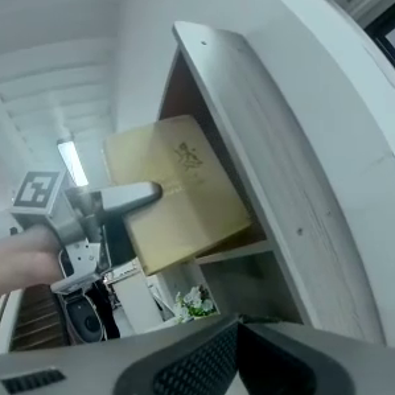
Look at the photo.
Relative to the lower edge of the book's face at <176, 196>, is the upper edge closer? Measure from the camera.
no

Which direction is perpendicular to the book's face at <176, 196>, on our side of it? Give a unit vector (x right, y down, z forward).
(0.01, -0.39, -0.92)

